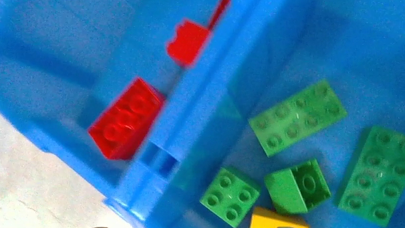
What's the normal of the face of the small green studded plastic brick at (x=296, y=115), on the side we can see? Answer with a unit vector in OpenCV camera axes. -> x=-0.22, y=-0.14, z=-0.97
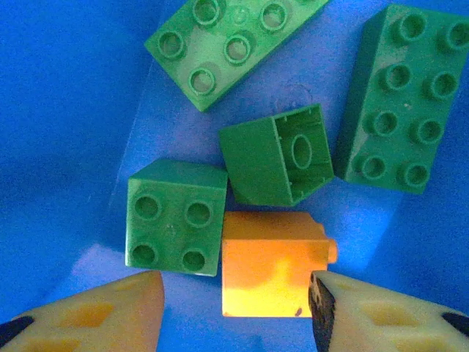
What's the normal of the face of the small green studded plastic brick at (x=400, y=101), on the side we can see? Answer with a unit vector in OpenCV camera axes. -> x=-0.03, y=0.22, z=-0.98
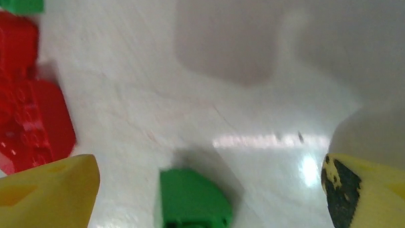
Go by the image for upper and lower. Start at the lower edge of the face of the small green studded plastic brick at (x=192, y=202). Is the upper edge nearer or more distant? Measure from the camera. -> More distant.
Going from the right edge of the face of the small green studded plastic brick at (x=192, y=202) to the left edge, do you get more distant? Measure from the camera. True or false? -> False.
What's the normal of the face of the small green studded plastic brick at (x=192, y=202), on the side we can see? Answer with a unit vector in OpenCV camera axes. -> x=0.19, y=-0.82, z=-0.54
